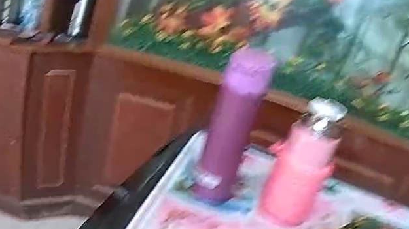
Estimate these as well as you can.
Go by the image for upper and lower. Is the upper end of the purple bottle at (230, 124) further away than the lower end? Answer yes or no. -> no
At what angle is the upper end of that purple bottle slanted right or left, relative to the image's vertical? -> right by 18°
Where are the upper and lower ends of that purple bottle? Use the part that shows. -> (257, 48) and (207, 202)
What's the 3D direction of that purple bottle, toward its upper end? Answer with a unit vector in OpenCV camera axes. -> [0.25, -0.92, -0.31]
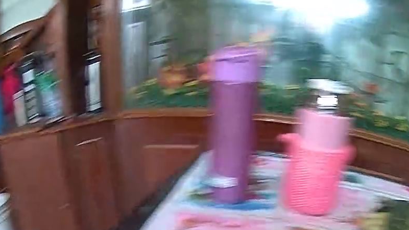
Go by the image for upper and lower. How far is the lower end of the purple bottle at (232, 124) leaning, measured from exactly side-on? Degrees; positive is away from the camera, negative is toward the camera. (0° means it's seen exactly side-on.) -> 12
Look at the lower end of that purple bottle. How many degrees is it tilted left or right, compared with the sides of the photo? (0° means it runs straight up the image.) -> left by 4°
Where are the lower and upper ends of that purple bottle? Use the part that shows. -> (226, 203) and (238, 46)
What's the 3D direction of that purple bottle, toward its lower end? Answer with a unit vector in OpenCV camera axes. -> [-0.03, 0.98, 0.17]
